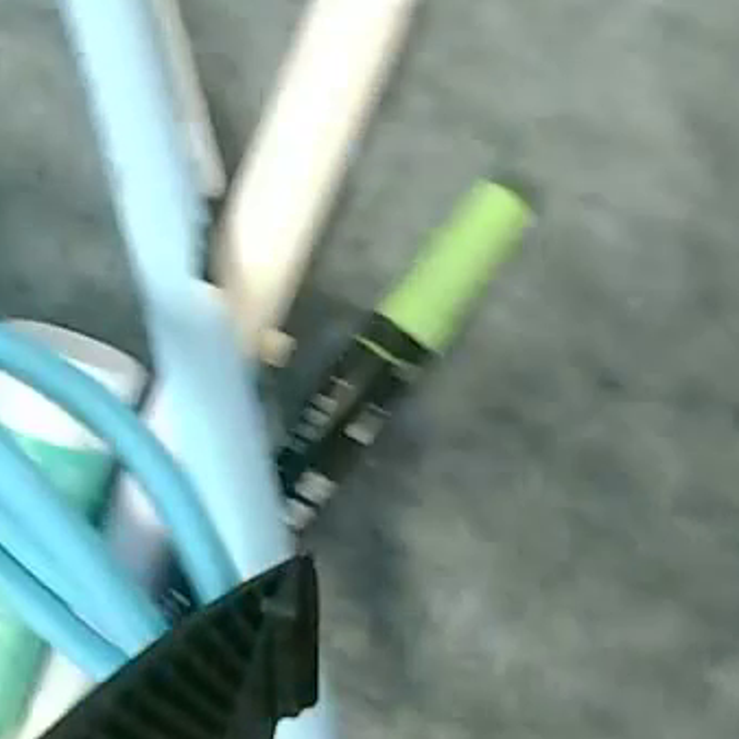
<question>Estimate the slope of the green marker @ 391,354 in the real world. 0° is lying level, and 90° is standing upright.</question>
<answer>2°</answer>
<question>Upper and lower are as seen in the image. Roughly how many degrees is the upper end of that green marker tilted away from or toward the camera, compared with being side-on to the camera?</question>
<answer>toward by 2°</answer>
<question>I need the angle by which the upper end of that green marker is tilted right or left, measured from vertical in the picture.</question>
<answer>right by 37°</answer>
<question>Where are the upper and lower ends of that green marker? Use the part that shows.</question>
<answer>515,193 and 271,512</answer>
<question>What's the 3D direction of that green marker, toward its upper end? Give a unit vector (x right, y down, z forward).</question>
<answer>x=0.61, y=-0.79, z=-0.06</answer>
